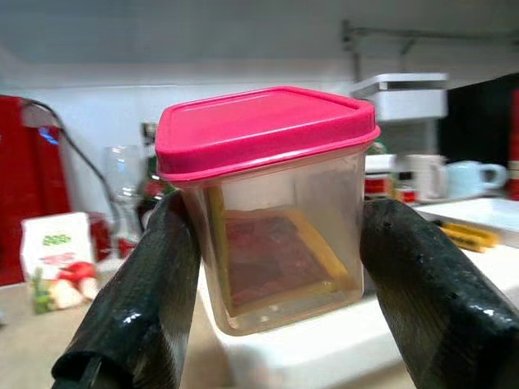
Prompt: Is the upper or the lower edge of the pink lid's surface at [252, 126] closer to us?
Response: The lower edge

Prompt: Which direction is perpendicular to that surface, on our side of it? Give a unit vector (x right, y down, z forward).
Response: x=-0.13, y=-0.91, z=-0.40

